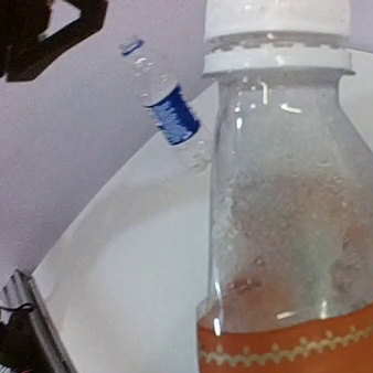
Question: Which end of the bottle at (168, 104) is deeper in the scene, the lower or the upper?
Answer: lower

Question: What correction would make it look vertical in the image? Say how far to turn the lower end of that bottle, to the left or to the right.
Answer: turn it left by 29 deg

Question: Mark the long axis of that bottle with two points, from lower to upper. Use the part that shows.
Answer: (205, 168) and (132, 37)

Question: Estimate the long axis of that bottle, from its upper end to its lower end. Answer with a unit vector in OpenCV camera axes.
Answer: (0.49, 0.69, 0.54)

